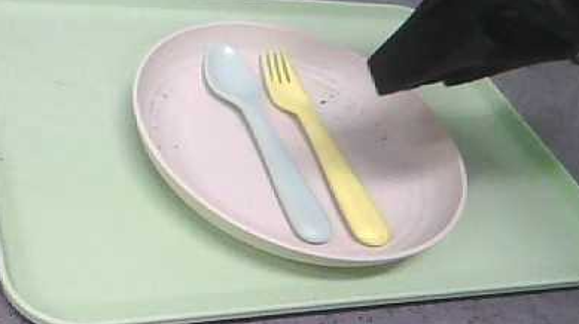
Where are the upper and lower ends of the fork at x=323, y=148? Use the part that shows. x=266, y=51 and x=381, y=245
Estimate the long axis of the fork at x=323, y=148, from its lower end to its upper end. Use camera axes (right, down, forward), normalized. x=-0.37, y=-0.69, z=0.62
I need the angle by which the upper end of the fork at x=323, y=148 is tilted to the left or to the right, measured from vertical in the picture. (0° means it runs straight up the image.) to the left by 31 degrees
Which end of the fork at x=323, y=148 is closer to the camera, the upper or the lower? the lower end
